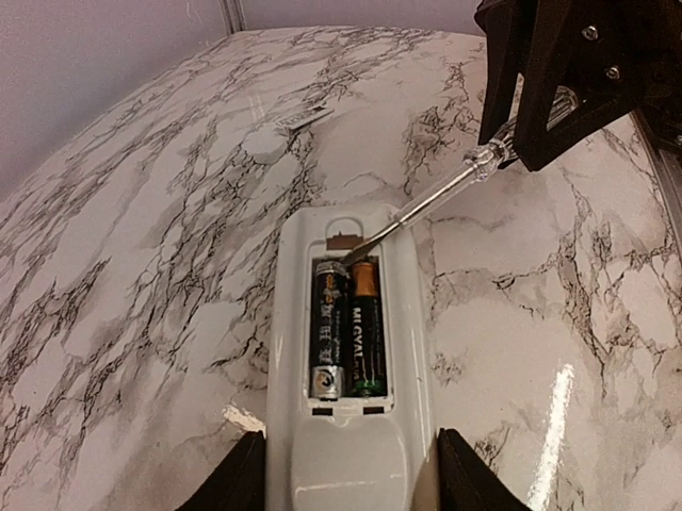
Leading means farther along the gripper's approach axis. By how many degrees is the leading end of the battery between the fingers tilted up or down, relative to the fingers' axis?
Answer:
Up by 33°.
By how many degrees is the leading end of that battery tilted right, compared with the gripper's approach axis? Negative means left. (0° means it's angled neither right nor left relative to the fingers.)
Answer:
-1
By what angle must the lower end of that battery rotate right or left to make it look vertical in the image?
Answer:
Turn it left by 3°.
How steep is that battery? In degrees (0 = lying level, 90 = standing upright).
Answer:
6°.
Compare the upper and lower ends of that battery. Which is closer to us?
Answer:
Lower.
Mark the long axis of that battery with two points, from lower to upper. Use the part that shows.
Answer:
[370, 396] and [364, 262]
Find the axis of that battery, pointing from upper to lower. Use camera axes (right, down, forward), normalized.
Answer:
(0.01, 0.82, -0.57)
